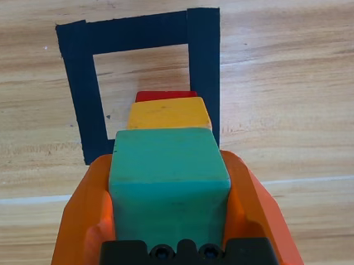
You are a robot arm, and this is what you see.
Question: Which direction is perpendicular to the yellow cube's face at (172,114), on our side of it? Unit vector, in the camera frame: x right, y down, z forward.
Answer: (-0.08, -0.86, -0.50)

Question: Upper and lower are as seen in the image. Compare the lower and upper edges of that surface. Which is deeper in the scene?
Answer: upper

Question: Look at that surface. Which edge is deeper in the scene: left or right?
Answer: left

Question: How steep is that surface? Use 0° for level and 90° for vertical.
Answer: 86 degrees

